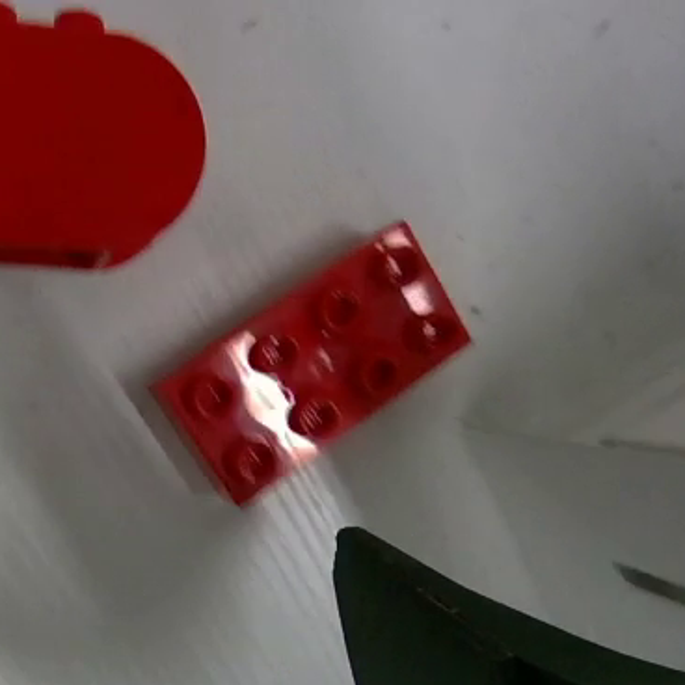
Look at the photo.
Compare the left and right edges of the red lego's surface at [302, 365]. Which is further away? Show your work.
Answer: Normal (right, down, forward): [0.36, -0.07, -0.93]
Result: right
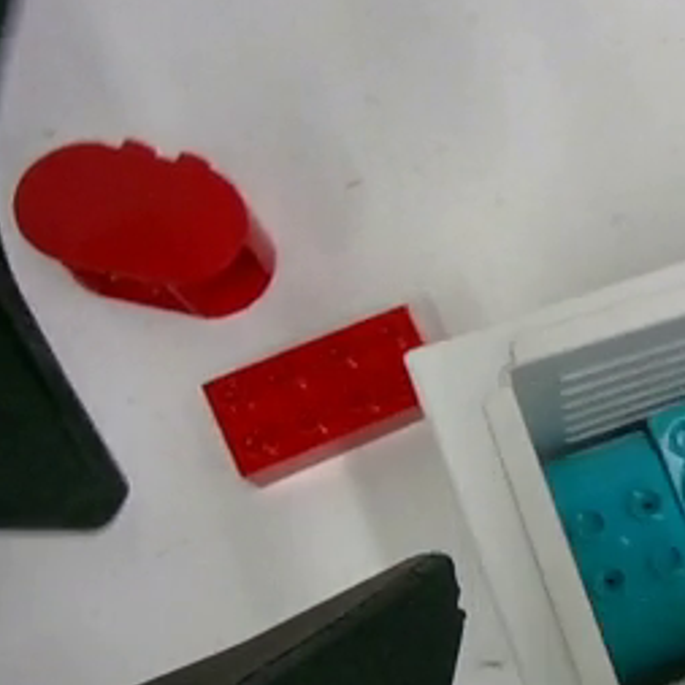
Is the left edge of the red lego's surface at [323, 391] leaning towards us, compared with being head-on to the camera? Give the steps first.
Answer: Normal (right, down, forward): [-0.20, -0.30, -0.93]
Result: no
